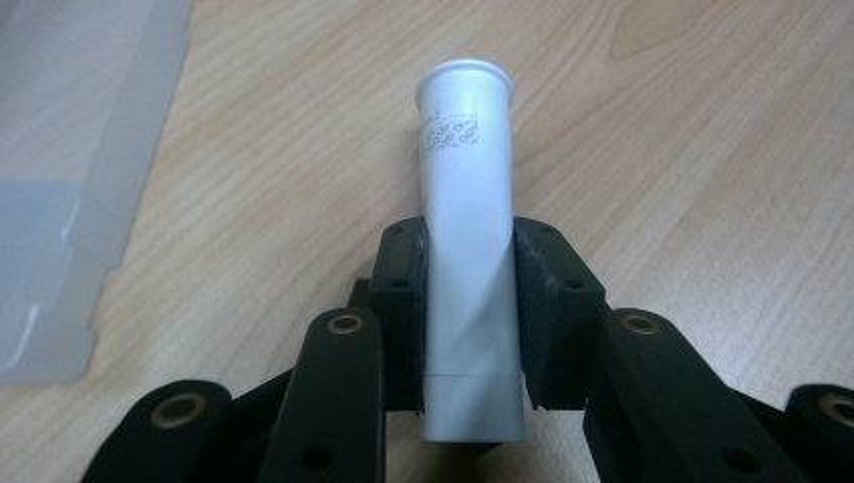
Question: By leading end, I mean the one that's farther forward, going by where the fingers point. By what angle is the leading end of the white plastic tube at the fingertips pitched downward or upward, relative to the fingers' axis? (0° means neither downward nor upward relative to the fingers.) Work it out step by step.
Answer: Ends: upper (x=458, y=60); lower (x=476, y=442)
Axis, lower to upper (right, down, forward): [-0.02, -0.96, 0.28]
Fingers: [0.00, -0.30, 0.95]
Result: Up by 56 degrees

